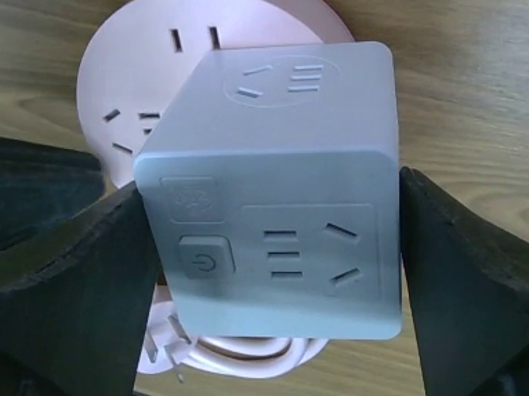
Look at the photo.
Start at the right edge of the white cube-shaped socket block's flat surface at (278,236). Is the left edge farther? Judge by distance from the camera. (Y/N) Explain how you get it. Normal (right, down, forward): x=-0.17, y=0.59, z=-0.79
Result: Y
